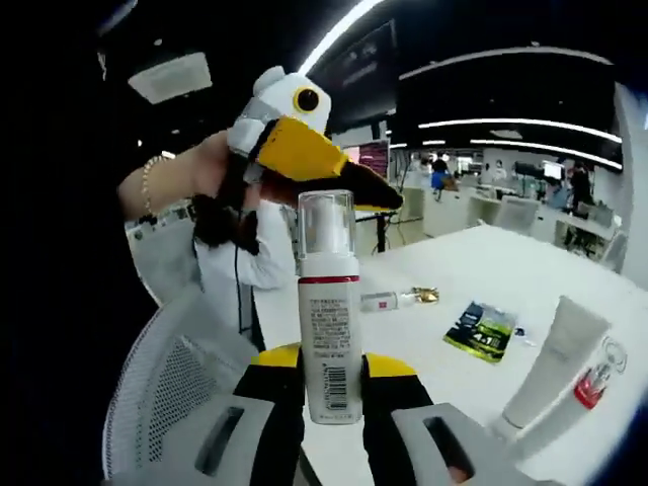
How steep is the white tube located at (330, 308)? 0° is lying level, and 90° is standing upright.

65 deg

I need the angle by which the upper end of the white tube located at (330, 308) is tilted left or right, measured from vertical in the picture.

2 deg left

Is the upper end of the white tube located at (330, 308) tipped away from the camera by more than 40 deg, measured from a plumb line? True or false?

False

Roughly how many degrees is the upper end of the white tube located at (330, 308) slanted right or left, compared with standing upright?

6 deg right

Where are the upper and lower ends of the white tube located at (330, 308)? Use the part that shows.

(327, 191) and (334, 424)

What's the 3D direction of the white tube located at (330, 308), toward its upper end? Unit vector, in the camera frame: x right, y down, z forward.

x=-0.02, y=-1.00, z=0.10

